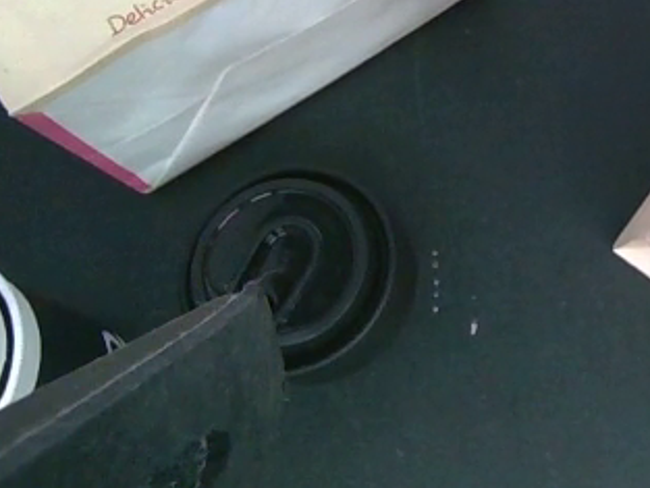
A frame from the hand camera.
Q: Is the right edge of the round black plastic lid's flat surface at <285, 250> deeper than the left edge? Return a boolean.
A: False
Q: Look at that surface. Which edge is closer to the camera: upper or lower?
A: The lower edge.
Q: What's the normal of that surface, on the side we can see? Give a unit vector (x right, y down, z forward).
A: [-0.25, -0.18, -0.95]
